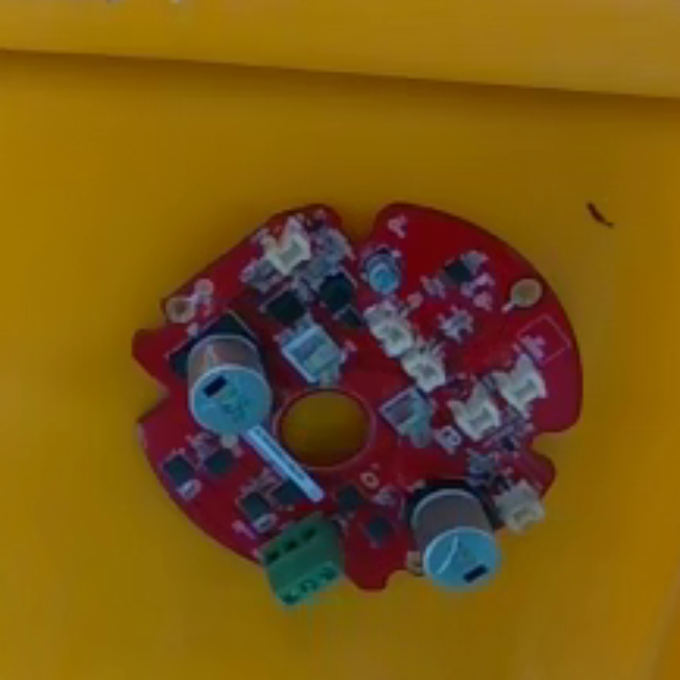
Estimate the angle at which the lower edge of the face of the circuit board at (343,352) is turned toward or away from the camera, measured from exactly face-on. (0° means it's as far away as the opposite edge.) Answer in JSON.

{"direction": "away", "degrees": 30}

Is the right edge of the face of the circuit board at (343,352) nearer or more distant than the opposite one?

more distant

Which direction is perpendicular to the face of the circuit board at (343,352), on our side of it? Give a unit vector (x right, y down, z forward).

(0.13, 0.48, -0.87)

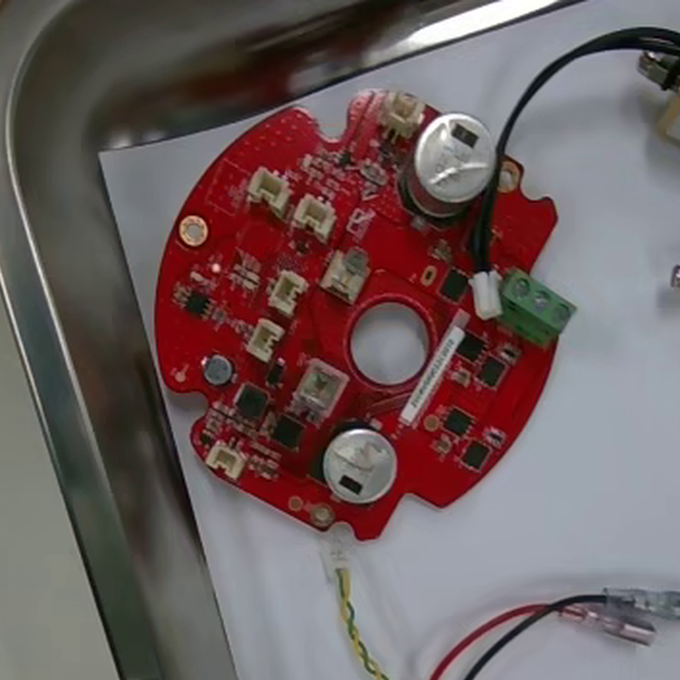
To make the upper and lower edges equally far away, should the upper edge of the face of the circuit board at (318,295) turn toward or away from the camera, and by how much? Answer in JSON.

{"turn": "toward", "degrees": 6}

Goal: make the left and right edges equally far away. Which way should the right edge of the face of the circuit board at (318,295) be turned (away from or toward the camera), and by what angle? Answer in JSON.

{"turn": "toward", "degrees": 2}

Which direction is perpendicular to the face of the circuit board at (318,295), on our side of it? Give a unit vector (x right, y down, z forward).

(0.06, -0.05, -1.00)

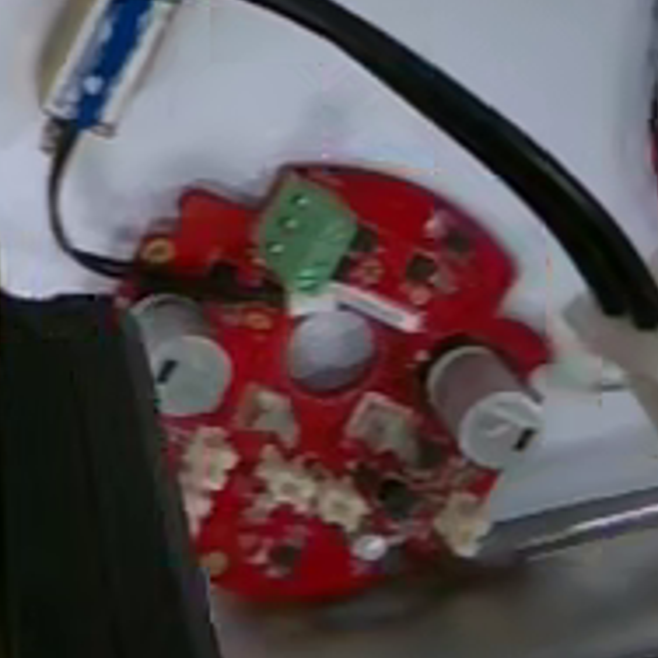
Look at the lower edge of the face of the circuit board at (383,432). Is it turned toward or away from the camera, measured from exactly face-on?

away

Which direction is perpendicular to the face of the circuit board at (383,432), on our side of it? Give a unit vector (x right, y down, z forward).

(0.35, 0.52, -0.78)

